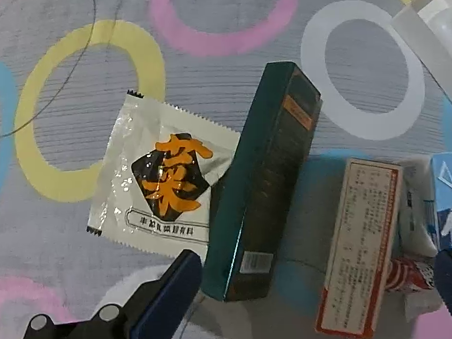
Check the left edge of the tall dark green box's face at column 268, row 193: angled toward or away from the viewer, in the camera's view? Toward.
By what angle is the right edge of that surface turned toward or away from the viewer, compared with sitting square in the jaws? Away by 56°.
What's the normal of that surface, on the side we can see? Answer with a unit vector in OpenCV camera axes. x=0.63, y=0.11, z=-0.77
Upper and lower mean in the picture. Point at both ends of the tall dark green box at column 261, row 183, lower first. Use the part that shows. column 227, row 302 and column 301, row 65
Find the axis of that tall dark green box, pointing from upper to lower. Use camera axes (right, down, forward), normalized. x=-0.32, y=0.94, z=-0.12
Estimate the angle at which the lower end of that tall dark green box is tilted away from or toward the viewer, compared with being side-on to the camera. Toward by 8°.
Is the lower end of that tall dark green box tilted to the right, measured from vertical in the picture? No.
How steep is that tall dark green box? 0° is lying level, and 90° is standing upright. 1°.
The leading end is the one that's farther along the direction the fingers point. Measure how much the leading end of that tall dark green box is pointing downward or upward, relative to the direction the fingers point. Up by 62°.
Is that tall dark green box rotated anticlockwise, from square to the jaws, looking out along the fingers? No.
